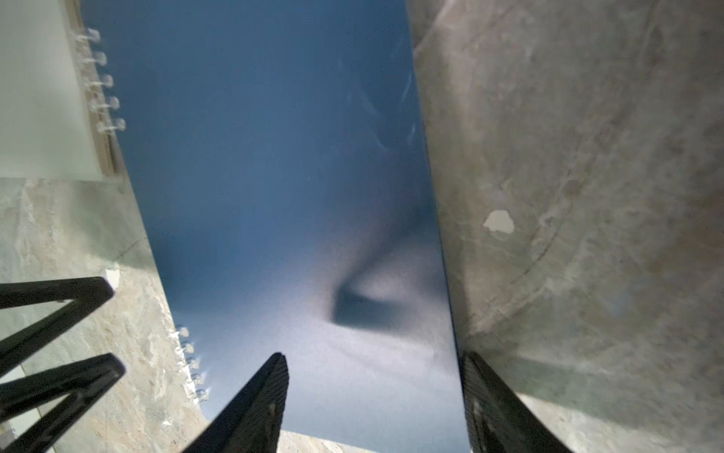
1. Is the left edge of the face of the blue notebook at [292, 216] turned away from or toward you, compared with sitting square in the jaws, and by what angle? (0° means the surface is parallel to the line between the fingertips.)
19° away from me
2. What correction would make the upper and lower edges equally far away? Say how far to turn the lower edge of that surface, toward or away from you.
turn it 18° toward me
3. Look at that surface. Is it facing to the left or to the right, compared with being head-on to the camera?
to the left
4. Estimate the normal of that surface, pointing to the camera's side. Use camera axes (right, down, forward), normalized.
x=-0.34, y=0.28, z=-0.90
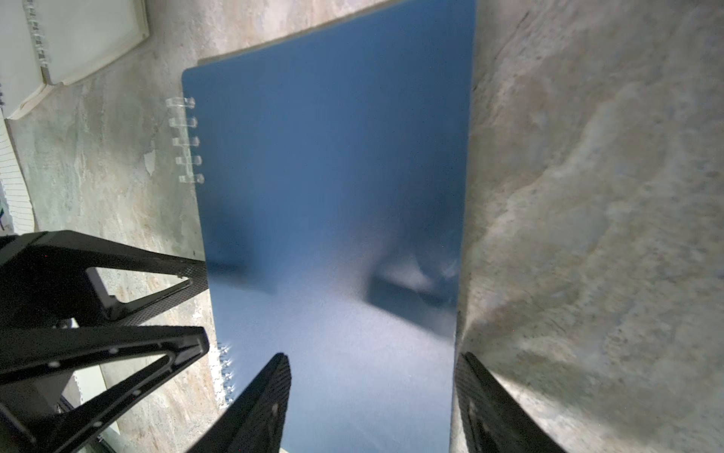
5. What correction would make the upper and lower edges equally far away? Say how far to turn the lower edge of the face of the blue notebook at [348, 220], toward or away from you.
turn it 14° toward me
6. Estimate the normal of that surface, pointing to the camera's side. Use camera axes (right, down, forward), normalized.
x=-0.45, y=0.23, z=-0.86
